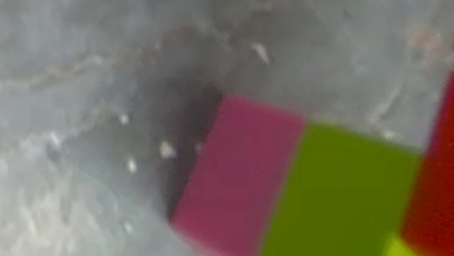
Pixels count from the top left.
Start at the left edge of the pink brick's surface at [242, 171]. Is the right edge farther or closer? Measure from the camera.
Closer
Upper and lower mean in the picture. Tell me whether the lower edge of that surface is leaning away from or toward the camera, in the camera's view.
Toward
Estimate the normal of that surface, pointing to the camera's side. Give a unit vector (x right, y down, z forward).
(-0.57, -0.50, -0.65)
